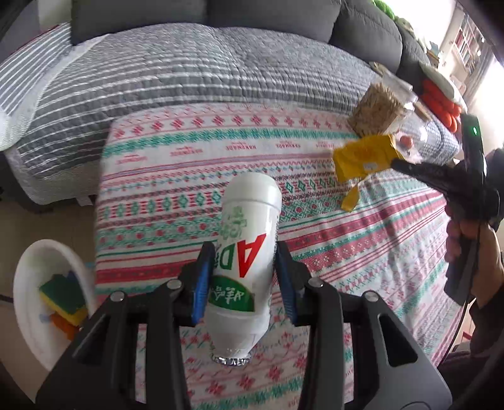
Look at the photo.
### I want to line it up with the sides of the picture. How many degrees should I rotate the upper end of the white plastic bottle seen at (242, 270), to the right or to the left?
turn it 7° left

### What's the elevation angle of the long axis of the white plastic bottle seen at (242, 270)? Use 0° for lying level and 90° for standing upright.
9°

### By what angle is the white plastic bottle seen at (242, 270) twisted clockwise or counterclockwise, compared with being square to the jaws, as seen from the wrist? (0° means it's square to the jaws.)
9° CW

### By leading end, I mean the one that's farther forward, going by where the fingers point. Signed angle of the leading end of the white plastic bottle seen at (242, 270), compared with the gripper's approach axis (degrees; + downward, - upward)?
-53

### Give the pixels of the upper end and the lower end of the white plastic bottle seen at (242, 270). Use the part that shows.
(254, 172) and (229, 365)

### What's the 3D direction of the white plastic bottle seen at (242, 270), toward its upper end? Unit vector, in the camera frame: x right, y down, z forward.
[0.11, -0.94, 0.34]

